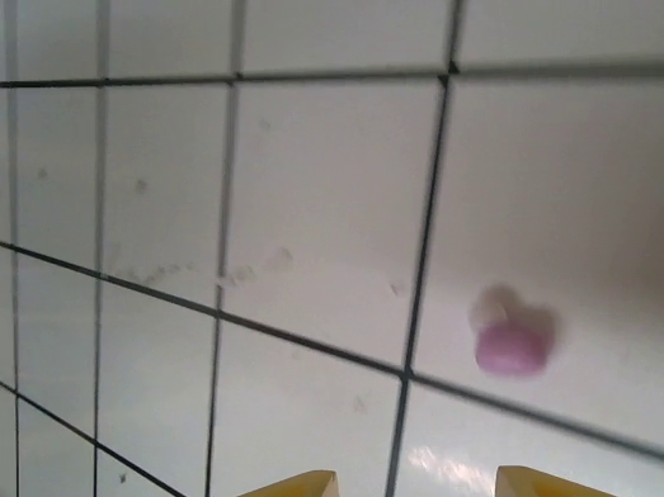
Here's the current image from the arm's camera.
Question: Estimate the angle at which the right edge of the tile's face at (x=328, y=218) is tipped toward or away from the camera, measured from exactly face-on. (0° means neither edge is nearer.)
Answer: 40 degrees toward the camera

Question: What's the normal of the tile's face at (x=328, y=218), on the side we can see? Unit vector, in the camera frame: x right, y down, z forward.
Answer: (-0.63, 0.00, -0.78)

